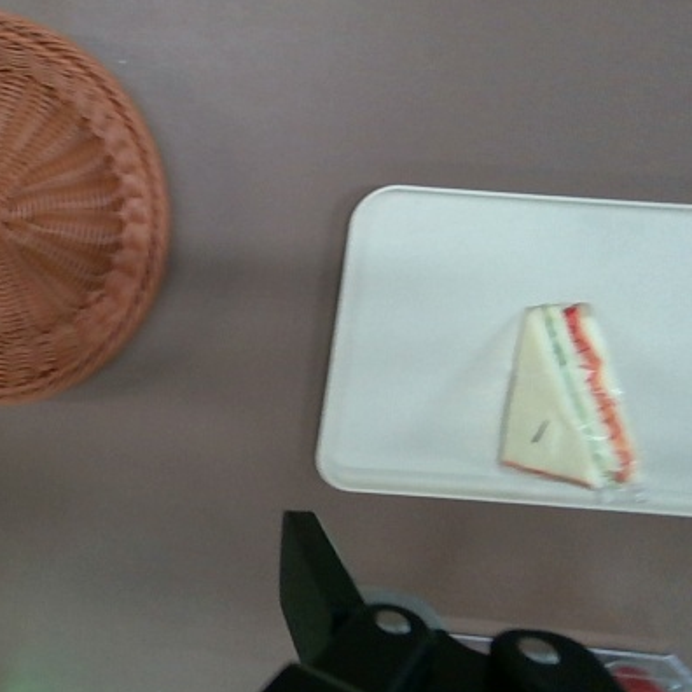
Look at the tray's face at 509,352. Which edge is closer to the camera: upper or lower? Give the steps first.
Normal (right, down, forward): [0.23, 0.31, -0.92]
Result: upper

